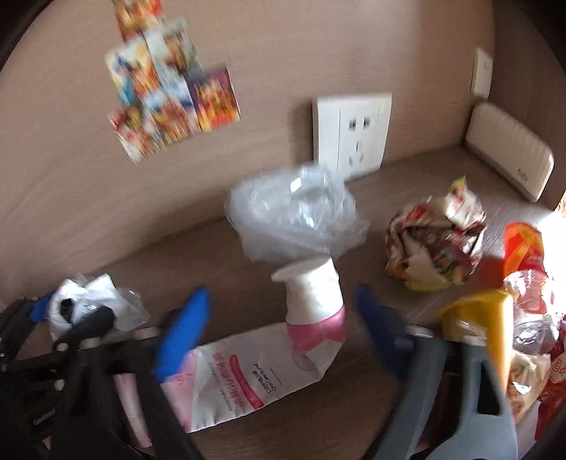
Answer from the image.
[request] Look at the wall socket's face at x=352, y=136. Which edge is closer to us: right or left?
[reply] the left edge
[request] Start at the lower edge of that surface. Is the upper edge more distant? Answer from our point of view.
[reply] no
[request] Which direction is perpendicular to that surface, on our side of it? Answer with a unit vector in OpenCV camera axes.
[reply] x=0.41, y=0.63, z=-0.66
